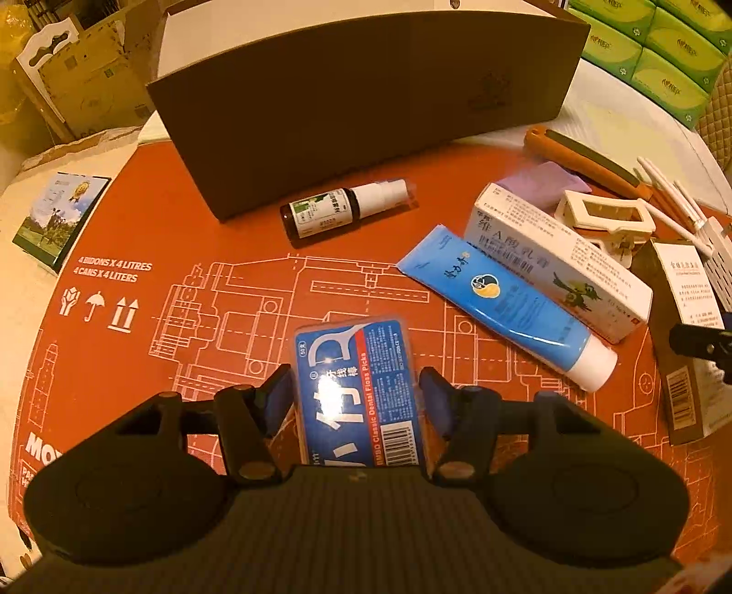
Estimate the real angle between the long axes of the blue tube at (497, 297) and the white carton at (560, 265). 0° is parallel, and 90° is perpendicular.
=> 15°.
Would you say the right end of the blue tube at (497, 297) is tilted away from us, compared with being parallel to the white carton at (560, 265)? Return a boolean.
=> False
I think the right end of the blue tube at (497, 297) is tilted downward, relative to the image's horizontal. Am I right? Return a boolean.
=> True
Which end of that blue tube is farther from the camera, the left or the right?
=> The left end.
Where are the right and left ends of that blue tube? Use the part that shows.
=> (579, 357) and (411, 240)
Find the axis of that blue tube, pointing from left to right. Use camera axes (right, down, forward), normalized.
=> x=0.67, y=0.55, z=-0.51
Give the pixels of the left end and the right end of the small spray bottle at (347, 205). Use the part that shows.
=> (283, 225) and (411, 187)
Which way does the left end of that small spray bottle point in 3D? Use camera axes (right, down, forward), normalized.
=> x=-0.91, y=0.34, z=-0.24
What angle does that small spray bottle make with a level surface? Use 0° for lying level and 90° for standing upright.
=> 5°.
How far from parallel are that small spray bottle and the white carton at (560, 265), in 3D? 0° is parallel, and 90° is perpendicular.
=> 63°.
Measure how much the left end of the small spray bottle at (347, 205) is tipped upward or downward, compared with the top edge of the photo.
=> 17° downward.
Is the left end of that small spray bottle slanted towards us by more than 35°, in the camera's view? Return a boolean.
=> False
